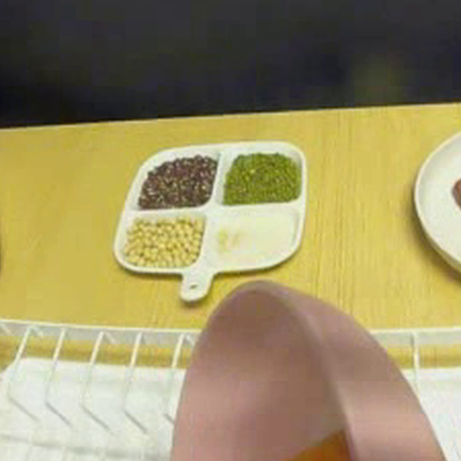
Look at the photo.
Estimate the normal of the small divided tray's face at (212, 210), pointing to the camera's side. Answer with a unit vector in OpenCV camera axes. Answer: x=-0.21, y=-0.65, z=-0.73
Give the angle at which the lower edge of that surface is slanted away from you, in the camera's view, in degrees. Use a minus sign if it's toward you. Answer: -44
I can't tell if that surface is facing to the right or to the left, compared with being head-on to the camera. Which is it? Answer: Left
